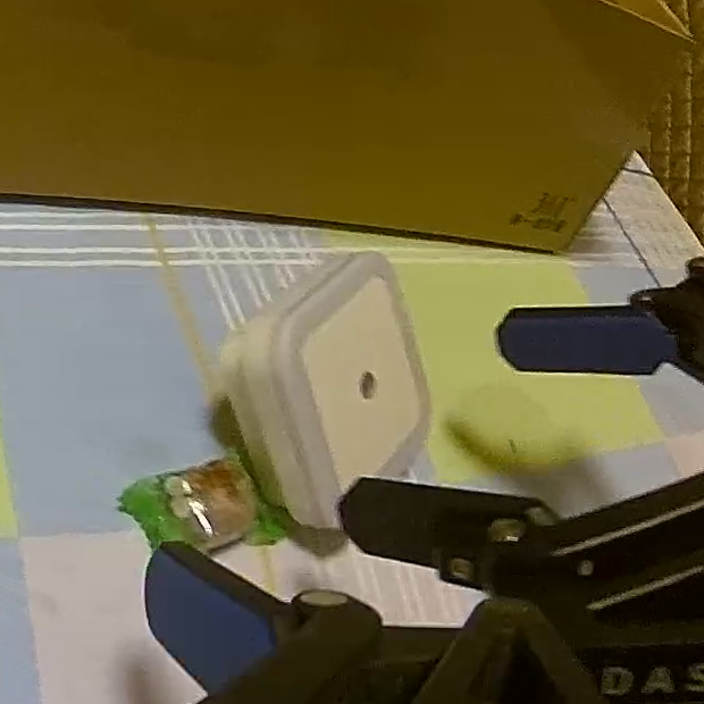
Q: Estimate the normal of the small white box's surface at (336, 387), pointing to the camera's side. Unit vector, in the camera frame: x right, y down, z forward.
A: x=0.80, y=-0.07, z=-0.60
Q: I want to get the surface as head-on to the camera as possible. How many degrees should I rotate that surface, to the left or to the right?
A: turn it to the left by 52°
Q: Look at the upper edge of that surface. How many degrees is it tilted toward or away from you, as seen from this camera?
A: away from me by 3°
